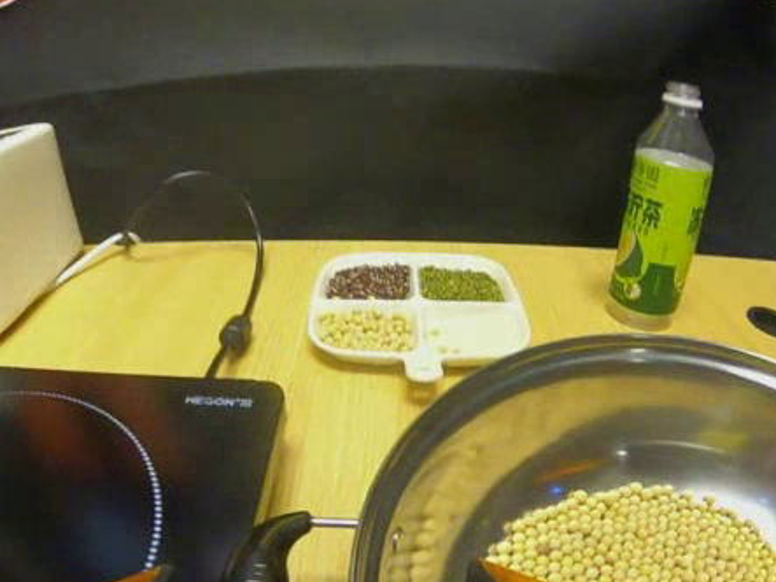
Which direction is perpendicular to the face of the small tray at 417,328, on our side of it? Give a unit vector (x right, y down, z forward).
(-0.01, -0.87, -0.49)
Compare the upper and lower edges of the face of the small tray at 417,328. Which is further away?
The upper edge
